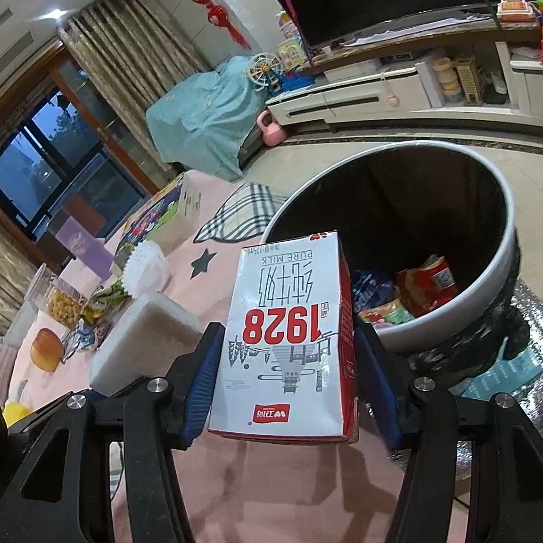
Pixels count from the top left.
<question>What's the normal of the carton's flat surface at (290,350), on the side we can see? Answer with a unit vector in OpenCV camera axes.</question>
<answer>(-0.35, -0.57, -0.74)</answer>
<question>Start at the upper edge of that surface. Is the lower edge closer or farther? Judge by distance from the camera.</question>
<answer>closer</answer>
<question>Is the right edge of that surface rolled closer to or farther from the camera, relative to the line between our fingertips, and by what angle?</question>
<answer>18 degrees closer</answer>
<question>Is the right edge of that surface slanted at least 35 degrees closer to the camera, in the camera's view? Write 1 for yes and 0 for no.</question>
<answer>0</answer>
